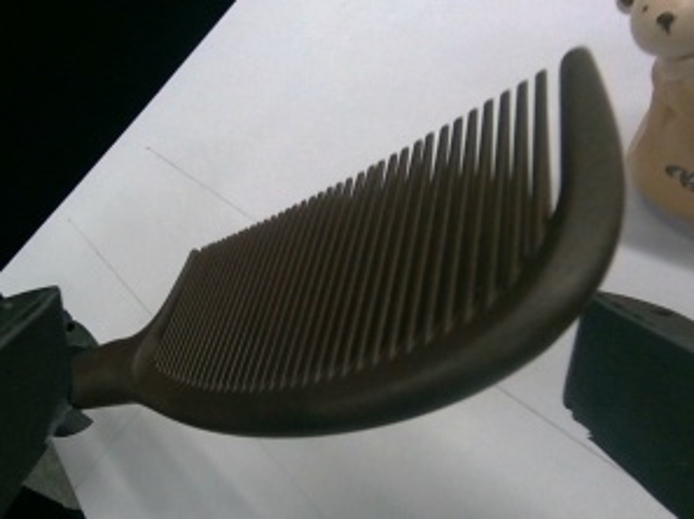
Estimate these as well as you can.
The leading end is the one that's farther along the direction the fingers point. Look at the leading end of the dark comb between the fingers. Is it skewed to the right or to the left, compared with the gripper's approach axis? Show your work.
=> Ends: left [76, 395]; right [658, 210]
Axis, right to left (right, down, forward): [-0.76, 0.31, 0.57]
Fingers: [-0.15, -0.27, 0.95]
Result: left
